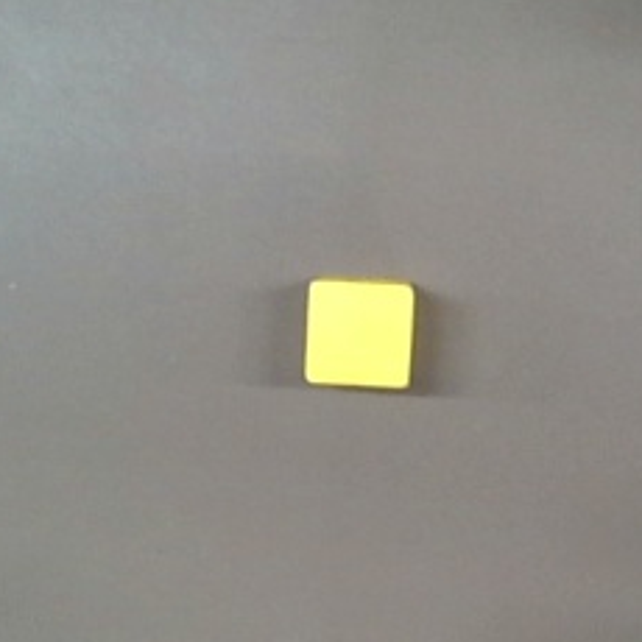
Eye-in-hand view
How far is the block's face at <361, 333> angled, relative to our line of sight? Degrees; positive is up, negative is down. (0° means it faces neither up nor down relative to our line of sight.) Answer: -5
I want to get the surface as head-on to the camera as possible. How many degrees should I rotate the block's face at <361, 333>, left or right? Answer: turn it 5 degrees right
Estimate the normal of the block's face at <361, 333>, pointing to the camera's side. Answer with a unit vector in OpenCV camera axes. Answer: [-0.12, 0.07, -0.99]
